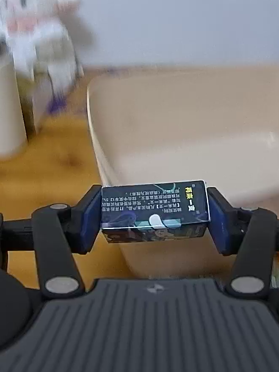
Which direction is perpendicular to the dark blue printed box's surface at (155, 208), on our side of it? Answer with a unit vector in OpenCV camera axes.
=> [-0.05, -0.52, -0.85]
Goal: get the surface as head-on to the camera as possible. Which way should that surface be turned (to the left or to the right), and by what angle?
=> Turn it 1° to the right.
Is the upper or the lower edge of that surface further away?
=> The upper edge.
